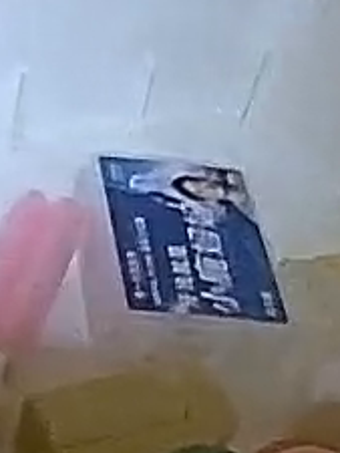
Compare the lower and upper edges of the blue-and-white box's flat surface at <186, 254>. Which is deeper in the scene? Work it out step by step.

Normal (right, down, forward): [0.24, -0.76, -0.60]
Result: upper

